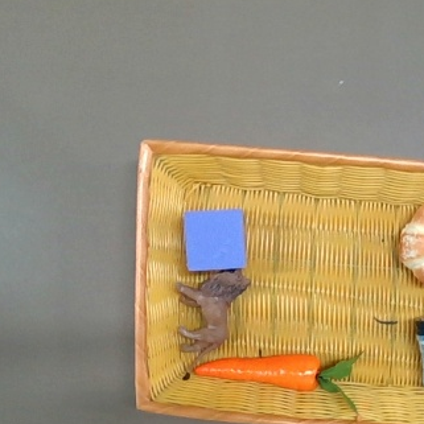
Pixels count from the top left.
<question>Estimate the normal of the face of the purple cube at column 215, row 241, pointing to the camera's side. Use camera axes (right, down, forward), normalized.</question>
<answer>x=-0.11, y=-0.07, z=-0.99</answer>
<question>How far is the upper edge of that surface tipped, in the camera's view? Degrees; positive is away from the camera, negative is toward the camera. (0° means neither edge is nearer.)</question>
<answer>1</answer>
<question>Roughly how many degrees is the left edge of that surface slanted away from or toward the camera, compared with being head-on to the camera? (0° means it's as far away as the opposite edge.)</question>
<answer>Away by 6 degrees</answer>
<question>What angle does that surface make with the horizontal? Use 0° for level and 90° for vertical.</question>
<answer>4 degrees</answer>
